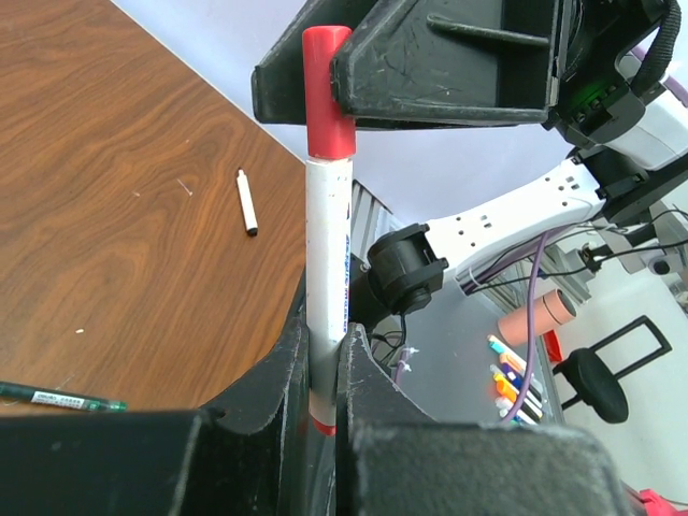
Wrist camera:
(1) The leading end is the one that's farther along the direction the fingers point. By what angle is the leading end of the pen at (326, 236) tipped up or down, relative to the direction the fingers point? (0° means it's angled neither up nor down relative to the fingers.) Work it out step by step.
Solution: Ends: upper (326, 25); lower (327, 436)
Axis, lower to upper (right, down, forward): (0.01, -0.92, -0.40)
Fingers: (0.00, -0.74, 0.67)
Result: 66 degrees up
